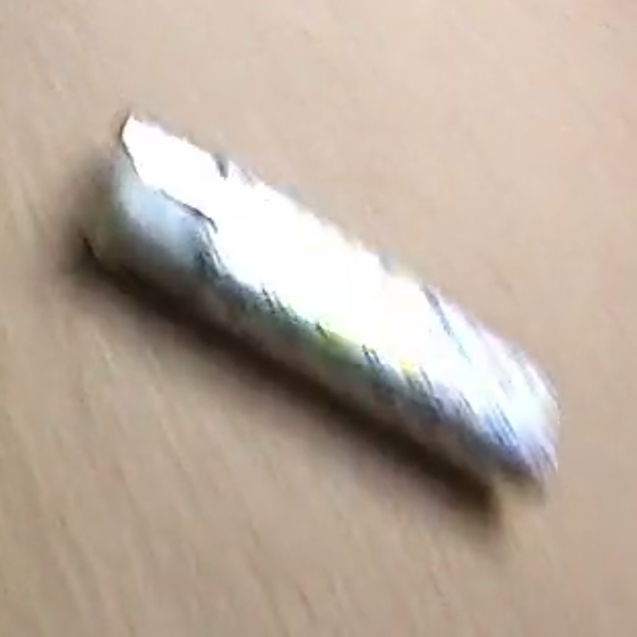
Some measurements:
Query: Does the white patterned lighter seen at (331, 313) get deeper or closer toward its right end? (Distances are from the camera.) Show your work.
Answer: Ends: right (554, 470); left (98, 168)
Axis, left to right (right, down, forward): (0.78, 0.49, 0.38)
Result: Deeper
